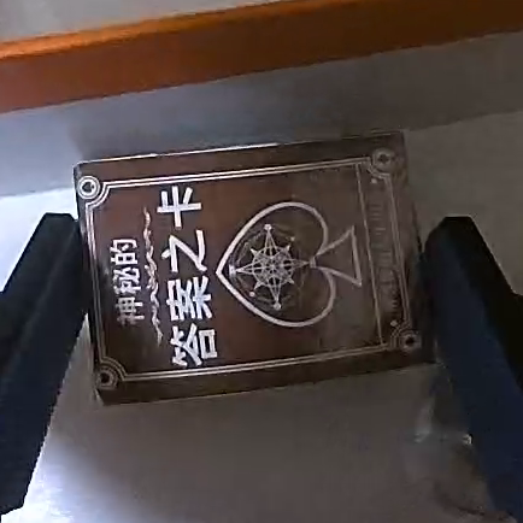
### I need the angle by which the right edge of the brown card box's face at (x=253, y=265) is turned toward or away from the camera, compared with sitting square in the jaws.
2 degrees away from the camera.

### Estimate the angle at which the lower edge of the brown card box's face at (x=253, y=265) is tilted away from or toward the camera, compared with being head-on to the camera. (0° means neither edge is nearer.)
3 degrees toward the camera.

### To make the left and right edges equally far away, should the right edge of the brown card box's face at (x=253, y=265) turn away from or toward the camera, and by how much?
Turn it 3 degrees toward the camera.

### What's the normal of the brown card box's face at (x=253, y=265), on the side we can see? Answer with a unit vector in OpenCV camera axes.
x=0.06, y=-0.06, z=-1.00

